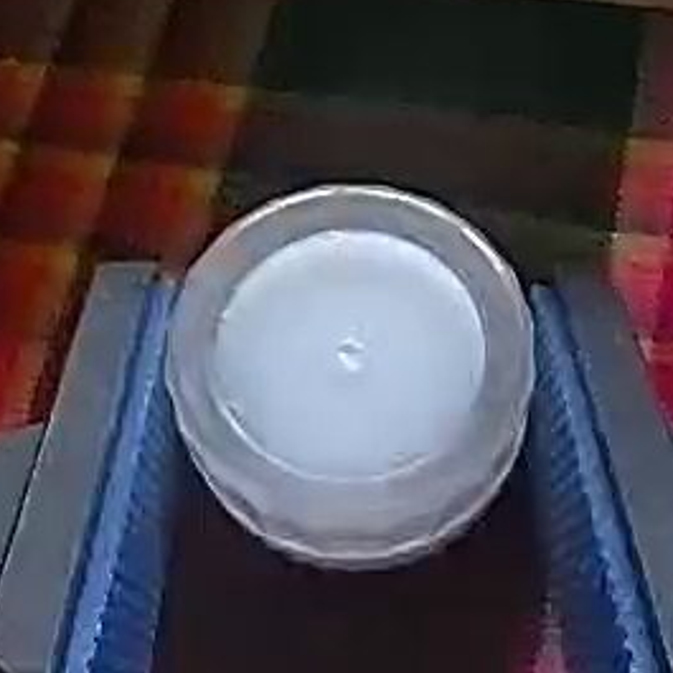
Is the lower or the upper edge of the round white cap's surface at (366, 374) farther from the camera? upper
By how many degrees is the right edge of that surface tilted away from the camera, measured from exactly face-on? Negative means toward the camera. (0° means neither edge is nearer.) -6
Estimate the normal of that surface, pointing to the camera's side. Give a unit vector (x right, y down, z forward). [-0.12, -0.31, -0.94]
